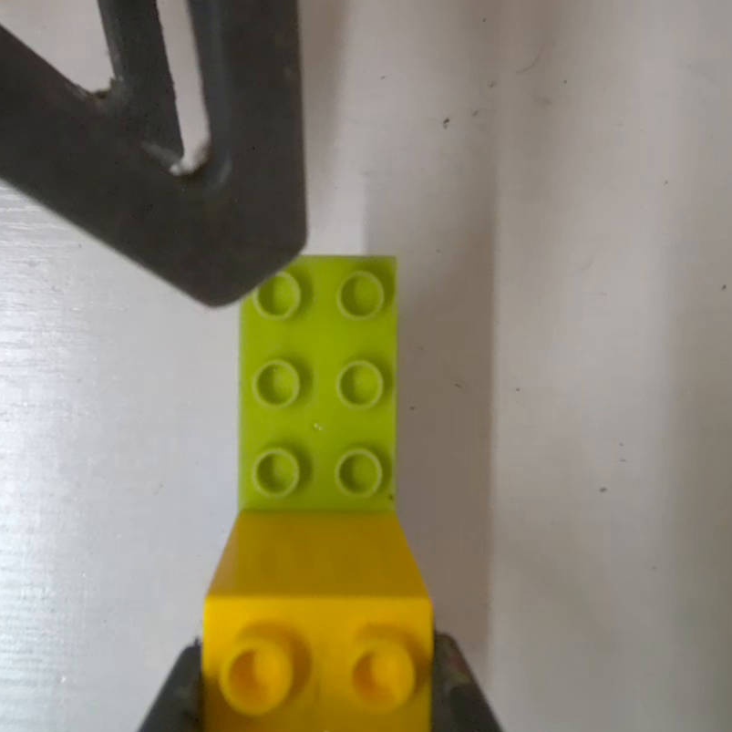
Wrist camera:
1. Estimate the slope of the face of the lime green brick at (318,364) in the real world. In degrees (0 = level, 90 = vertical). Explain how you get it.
Normal (right, down, forward): x=0.21, y=-0.01, z=-0.98
Up: x=0.17, y=0.05, z=-0.98
Result: 4 degrees
